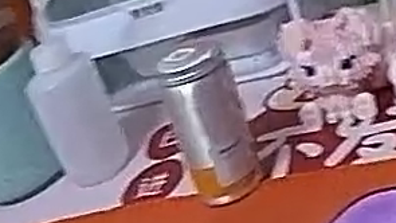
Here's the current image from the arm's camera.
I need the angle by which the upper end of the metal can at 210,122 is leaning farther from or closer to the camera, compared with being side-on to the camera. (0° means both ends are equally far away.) Closer by 21°
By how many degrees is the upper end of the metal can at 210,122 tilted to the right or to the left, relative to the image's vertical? Left by 18°
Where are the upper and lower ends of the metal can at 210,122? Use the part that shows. 185,45 and 236,199
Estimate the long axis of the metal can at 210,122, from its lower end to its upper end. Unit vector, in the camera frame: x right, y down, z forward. (-0.33, -0.88, -0.34)
